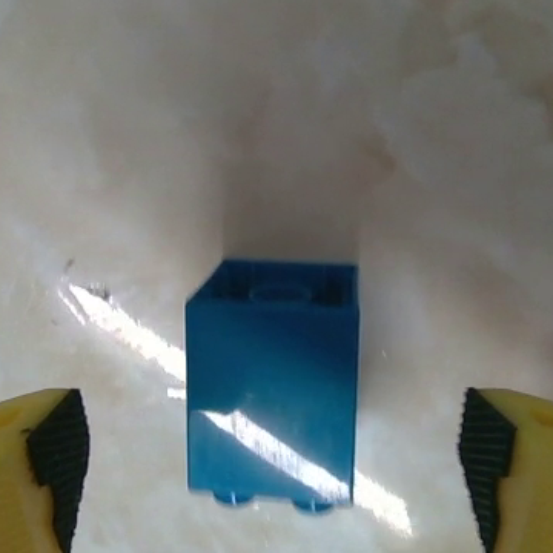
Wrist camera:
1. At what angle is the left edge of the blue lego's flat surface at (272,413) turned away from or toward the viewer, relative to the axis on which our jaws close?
8° away.
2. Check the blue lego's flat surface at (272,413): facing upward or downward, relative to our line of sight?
Down.
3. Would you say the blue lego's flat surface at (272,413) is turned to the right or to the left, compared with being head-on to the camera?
Left.
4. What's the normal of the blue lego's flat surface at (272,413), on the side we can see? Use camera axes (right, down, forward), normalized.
x=-0.13, y=0.25, z=-0.96
